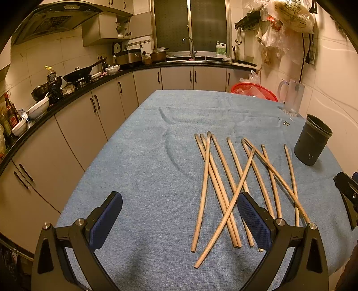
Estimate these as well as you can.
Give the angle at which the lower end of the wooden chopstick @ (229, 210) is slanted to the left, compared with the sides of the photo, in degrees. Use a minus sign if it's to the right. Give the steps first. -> Ends: lower (195, 267); upper (253, 148)
Result: 26
